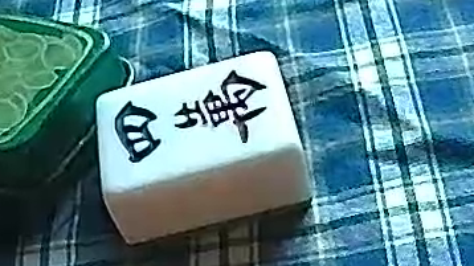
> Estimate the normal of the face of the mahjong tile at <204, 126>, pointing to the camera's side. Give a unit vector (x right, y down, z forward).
(-0.20, -0.64, -0.75)
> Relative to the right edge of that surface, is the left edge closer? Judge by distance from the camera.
No
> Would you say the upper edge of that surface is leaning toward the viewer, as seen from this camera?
No
